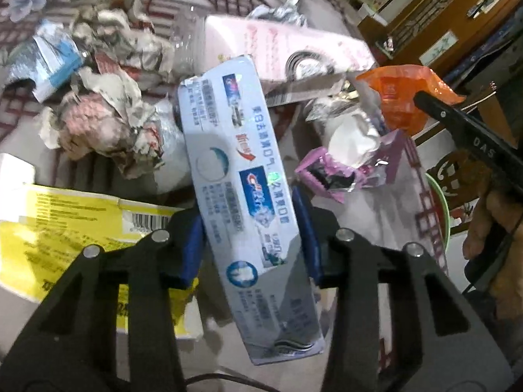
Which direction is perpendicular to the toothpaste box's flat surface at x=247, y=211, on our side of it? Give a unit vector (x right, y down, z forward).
x=-0.12, y=0.07, z=-0.99
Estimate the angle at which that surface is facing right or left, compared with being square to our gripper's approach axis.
11° left
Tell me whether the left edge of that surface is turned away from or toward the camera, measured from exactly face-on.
Away from the camera
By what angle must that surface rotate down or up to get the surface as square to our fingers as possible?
Turn it 27° down
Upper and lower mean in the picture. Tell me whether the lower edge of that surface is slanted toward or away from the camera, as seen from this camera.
Away from the camera
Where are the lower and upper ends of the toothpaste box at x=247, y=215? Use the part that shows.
x=286, y=362 and x=216, y=61
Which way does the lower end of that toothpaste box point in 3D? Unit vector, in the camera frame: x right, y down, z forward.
x=0.22, y=0.97, z=0.04
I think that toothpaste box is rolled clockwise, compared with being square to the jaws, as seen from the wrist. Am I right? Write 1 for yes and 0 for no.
0
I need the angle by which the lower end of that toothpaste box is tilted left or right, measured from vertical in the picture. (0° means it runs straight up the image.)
13° right
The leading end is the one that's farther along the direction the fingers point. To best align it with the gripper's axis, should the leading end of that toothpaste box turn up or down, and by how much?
Turn it 61° down
